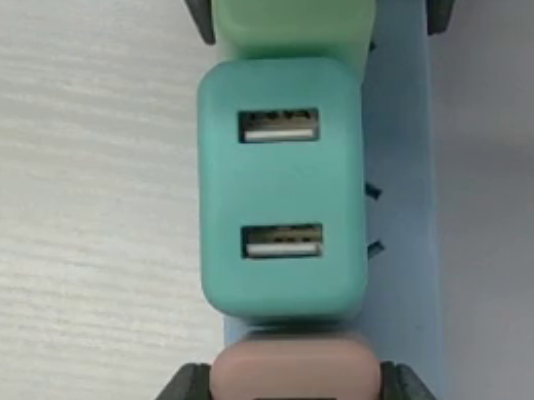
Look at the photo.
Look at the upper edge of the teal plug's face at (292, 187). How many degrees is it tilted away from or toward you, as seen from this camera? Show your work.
Normal (right, down, forward): [-0.03, -0.10, -0.99]
Result: 6° away
